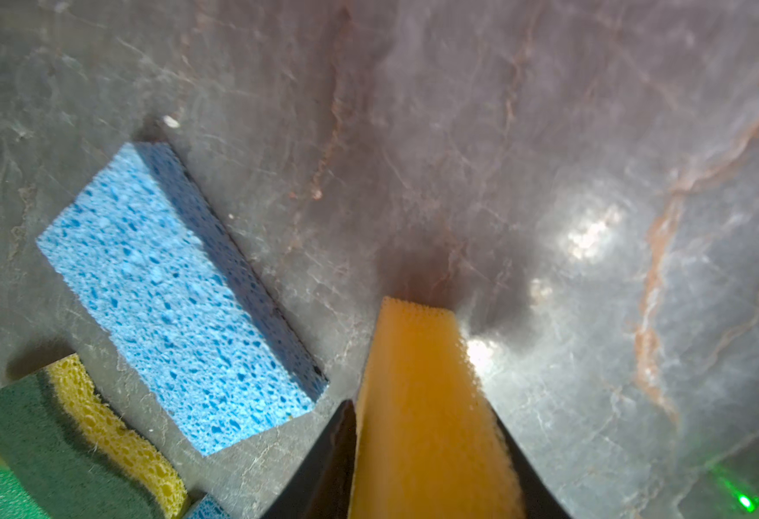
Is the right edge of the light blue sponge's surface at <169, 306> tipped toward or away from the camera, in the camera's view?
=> Toward
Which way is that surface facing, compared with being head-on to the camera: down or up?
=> Down
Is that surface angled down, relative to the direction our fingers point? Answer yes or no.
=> No
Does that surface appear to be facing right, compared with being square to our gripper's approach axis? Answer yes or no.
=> No
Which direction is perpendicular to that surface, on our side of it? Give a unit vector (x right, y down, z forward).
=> x=-0.28, y=0.30, z=-0.91
